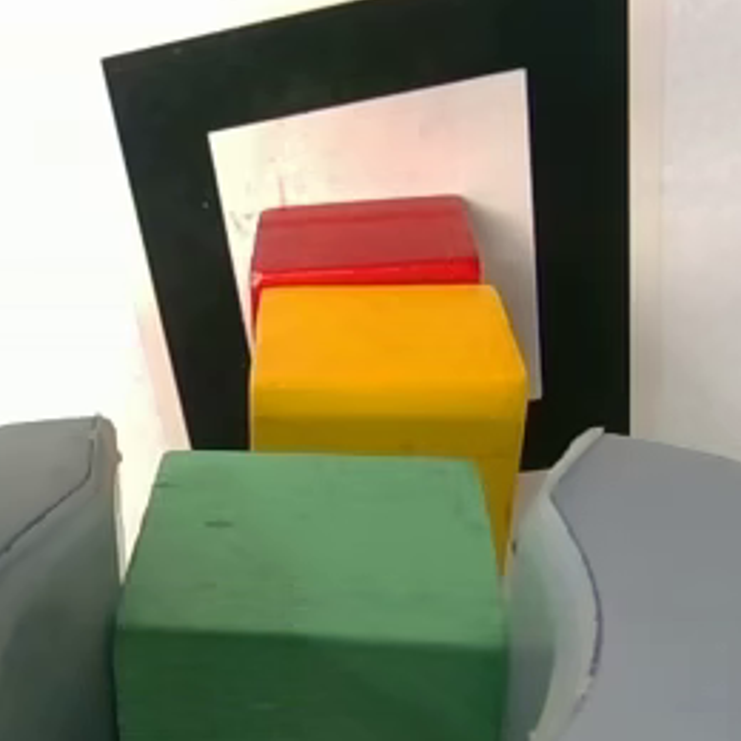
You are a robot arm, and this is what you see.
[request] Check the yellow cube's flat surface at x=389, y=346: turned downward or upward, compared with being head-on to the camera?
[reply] Upward
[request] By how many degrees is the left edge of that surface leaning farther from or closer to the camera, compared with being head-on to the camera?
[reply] Closer to the camera by 4°
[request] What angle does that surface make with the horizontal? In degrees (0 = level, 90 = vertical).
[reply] 86°
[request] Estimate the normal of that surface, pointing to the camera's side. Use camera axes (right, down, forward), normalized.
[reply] (0.03, -0.88, -0.48)
